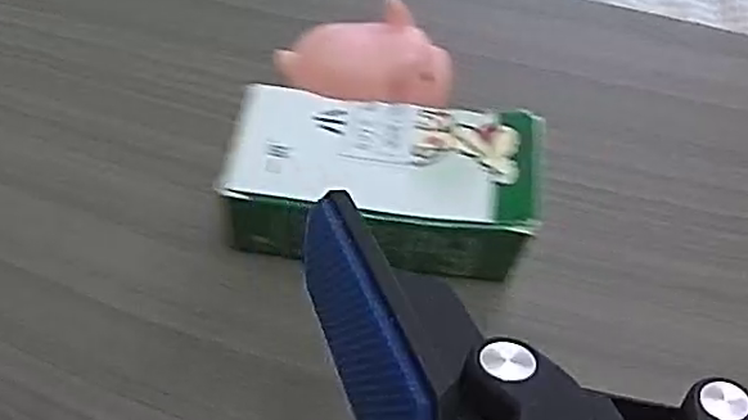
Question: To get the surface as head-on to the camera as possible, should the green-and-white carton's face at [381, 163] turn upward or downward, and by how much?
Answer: turn it 35° down

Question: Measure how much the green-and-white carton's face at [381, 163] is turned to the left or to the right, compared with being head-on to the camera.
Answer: 4° right

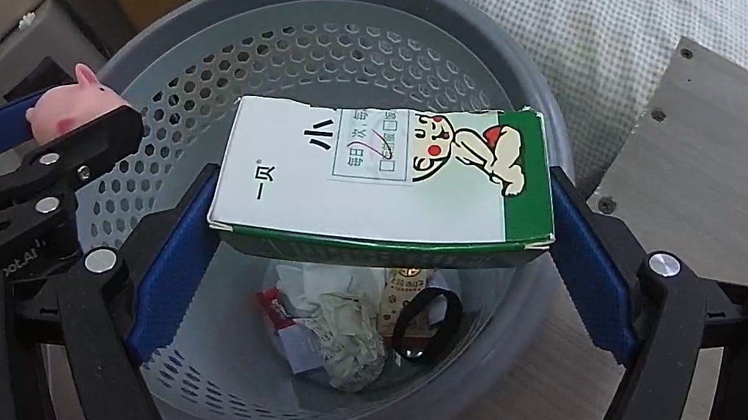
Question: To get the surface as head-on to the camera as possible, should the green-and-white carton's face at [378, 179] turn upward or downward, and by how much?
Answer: turn it 24° down

